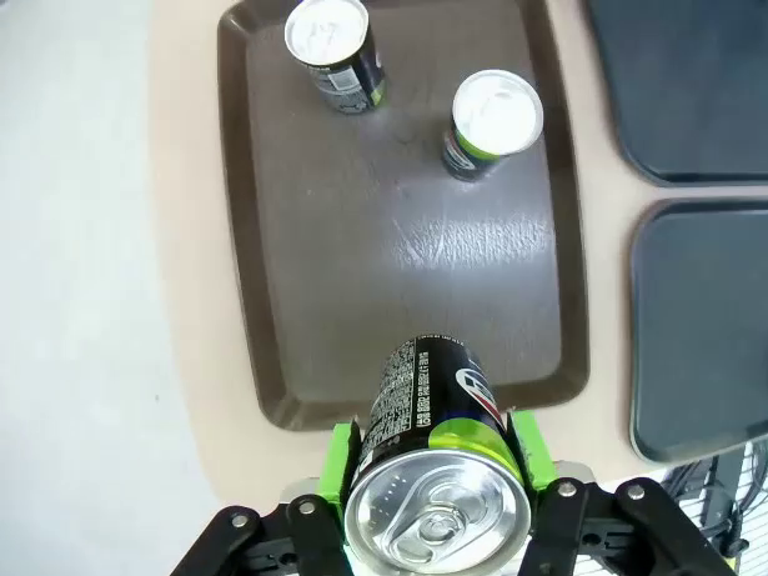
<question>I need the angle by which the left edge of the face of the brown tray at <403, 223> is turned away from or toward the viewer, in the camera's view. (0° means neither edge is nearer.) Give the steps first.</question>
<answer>Normal (right, down, forward): (-0.07, 0.13, -0.99)
Result: Away by 2 degrees</answer>
